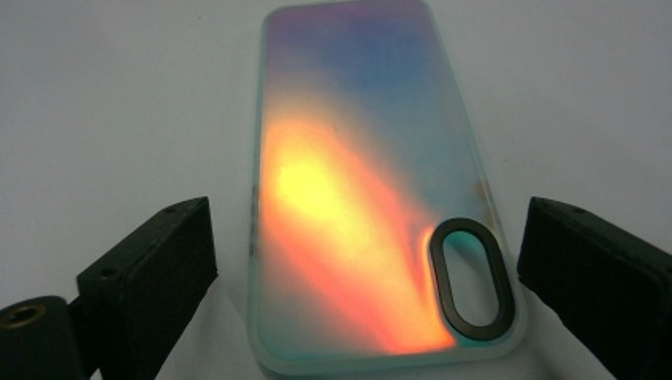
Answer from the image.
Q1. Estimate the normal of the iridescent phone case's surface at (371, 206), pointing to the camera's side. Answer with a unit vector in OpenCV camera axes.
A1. [-0.03, -0.47, -0.88]

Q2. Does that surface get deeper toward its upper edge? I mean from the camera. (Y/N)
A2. Y

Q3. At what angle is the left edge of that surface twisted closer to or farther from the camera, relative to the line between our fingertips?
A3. Farther by 2°.

